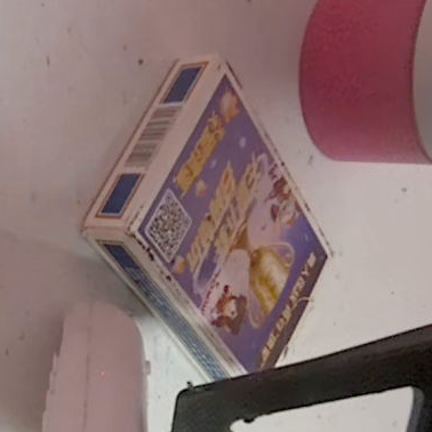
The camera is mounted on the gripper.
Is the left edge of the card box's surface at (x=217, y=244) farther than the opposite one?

Nope.

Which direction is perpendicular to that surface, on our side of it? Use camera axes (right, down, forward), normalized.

(0.78, 0.08, -0.62)

